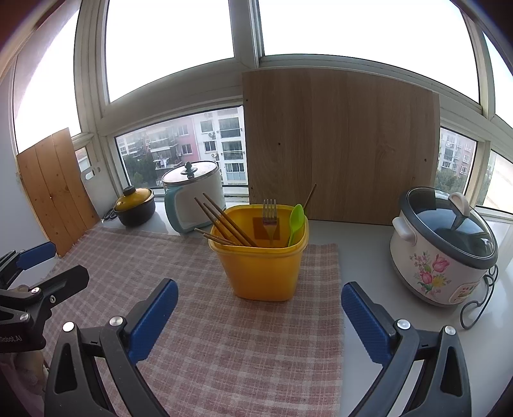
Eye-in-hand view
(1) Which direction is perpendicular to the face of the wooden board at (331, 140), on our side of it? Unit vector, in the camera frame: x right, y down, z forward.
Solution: [-0.26, 0.38, -0.89]
